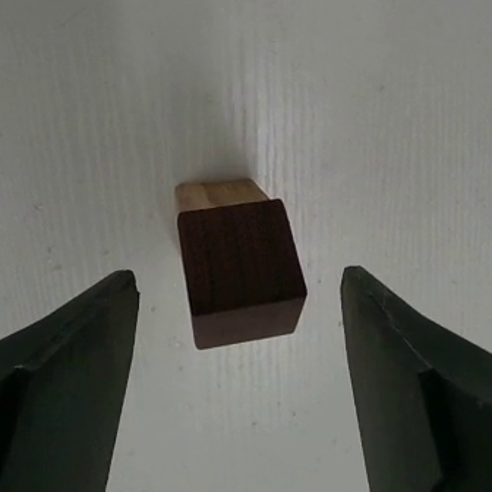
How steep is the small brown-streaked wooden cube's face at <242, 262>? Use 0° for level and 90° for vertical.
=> 45°.
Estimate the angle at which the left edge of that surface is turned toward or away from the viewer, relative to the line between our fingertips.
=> 4° toward the viewer.
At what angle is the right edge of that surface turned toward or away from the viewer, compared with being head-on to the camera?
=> 2° away from the viewer.
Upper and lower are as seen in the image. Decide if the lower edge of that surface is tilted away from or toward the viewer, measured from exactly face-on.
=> Toward the viewer.
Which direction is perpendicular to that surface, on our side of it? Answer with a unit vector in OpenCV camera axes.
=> x=0.04, y=-0.45, z=-0.89
